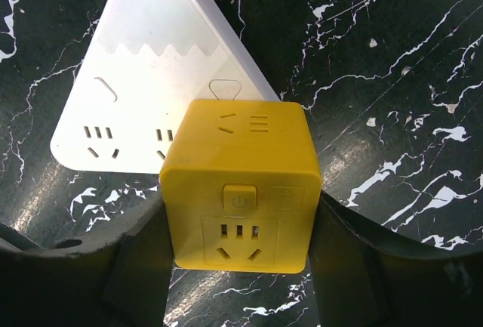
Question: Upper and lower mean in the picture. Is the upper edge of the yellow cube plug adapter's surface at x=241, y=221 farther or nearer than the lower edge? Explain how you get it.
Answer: Normal (right, down, forward): [-0.04, 0.54, -0.84]
Result: Nearer

